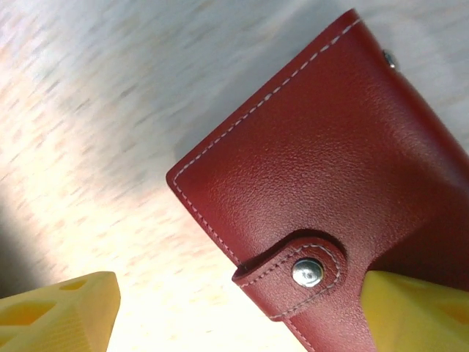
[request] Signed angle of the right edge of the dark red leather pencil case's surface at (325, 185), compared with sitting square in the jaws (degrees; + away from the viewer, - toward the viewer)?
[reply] -16
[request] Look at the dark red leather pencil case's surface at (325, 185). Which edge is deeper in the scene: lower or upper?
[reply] lower
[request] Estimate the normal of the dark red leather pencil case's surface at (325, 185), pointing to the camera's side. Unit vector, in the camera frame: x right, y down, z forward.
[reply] (-0.29, 0.27, -0.92)
